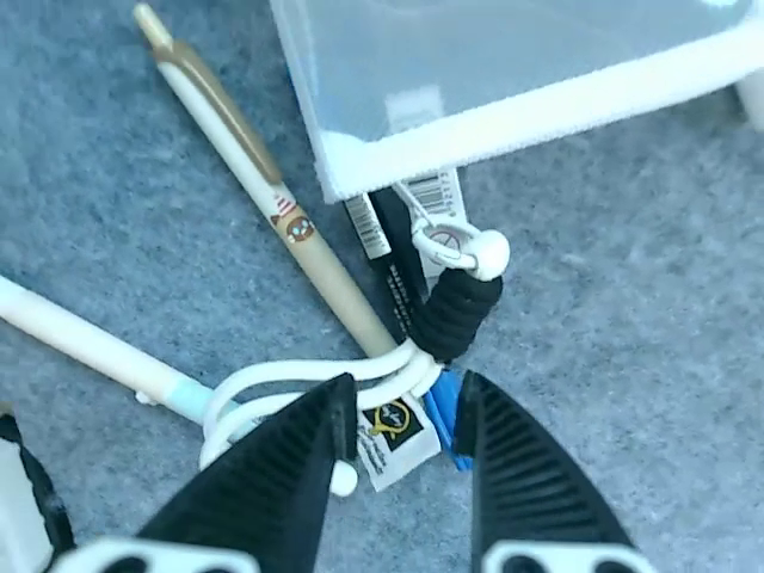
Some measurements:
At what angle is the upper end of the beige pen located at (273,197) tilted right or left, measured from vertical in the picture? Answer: 35 degrees left.
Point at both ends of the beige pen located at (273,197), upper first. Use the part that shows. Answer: (137,5) and (384,355)
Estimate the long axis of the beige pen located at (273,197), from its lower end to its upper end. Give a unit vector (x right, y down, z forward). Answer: x=-0.55, y=-0.81, z=-0.21
